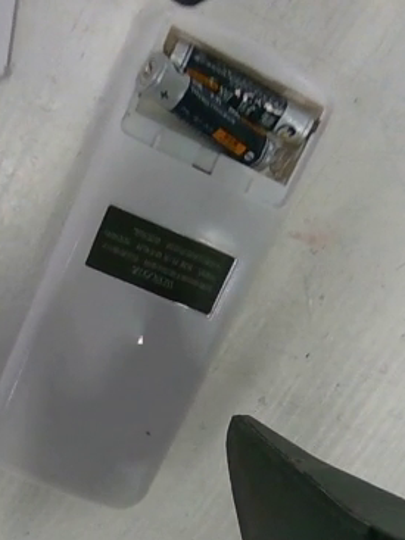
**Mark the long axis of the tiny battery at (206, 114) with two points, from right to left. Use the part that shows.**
(268, 160) and (143, 67)

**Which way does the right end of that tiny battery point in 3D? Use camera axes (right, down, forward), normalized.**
x=0.78, y=0.52, z=0.33

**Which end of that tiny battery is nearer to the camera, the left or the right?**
left

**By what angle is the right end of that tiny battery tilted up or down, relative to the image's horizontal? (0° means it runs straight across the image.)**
37° down

